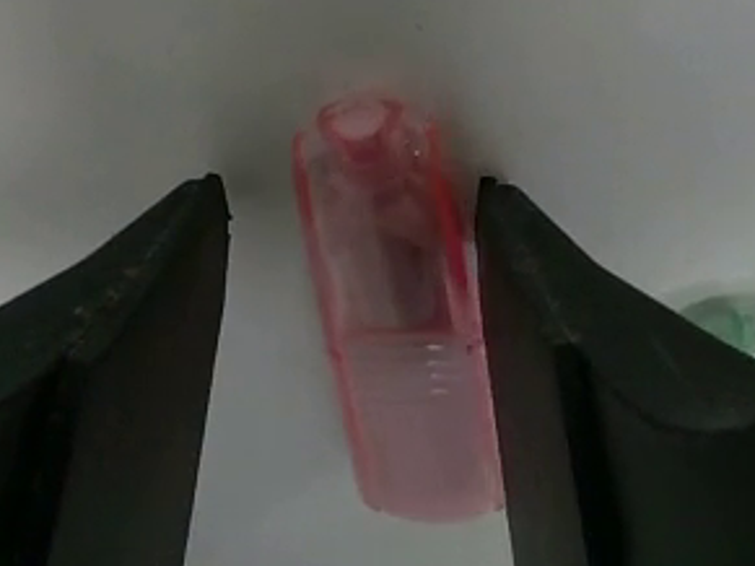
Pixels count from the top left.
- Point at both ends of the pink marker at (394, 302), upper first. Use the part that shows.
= (357, 96) and (435, 524)
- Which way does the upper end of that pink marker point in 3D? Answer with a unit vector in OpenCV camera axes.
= (-0.15, -0.75, -0.64)
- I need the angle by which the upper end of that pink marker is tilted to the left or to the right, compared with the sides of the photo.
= 10° left.
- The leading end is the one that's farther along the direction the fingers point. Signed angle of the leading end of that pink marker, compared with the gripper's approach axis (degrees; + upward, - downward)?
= 69
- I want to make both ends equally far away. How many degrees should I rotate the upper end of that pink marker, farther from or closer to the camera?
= Turn it 43° farther from the camera.
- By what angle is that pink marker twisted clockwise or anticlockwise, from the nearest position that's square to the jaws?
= 8° anticlockwise.
